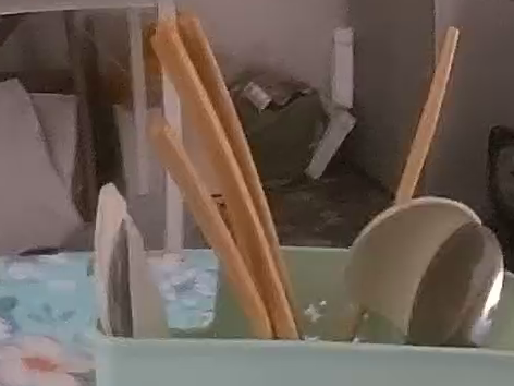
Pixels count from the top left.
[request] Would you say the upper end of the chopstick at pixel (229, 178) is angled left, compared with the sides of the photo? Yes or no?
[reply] yes
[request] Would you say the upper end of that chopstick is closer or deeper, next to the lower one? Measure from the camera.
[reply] closer
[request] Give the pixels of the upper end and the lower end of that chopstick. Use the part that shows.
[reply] (159, 21) and (285, 342)
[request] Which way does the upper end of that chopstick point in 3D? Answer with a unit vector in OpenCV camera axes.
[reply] [-0.30, -0.85, -0.43]
